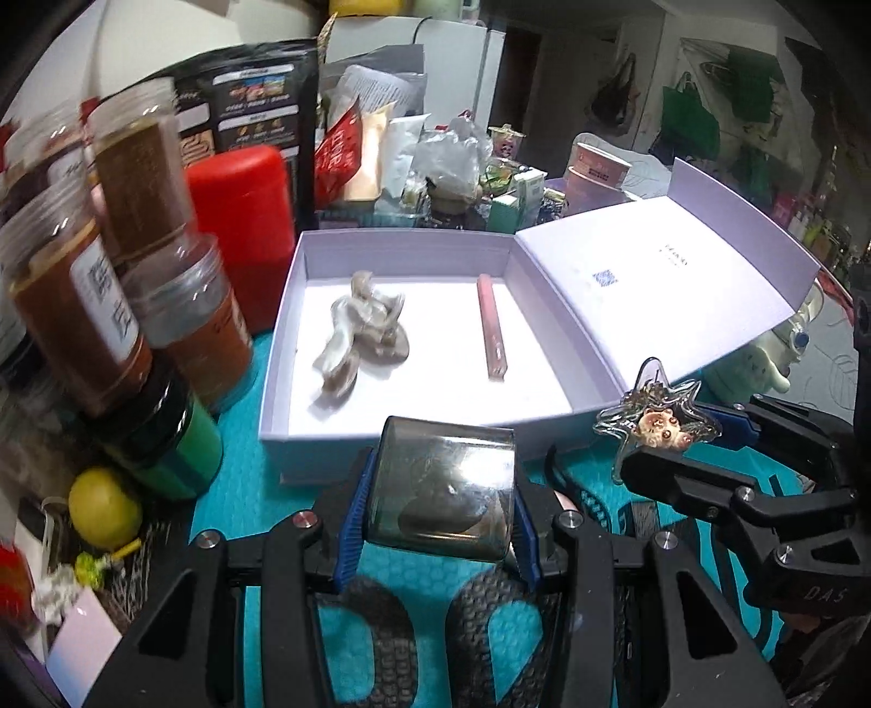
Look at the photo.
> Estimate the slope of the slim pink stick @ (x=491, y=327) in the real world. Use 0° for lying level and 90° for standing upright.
1 deg.
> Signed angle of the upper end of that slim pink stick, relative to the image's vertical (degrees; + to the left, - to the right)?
9
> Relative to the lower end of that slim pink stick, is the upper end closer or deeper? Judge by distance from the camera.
Deeper.
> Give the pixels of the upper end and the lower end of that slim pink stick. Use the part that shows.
(x=482, y=274) and (x=499, y=380)
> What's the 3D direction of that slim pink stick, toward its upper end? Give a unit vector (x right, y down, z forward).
(0.01, -0.73, 0.68)
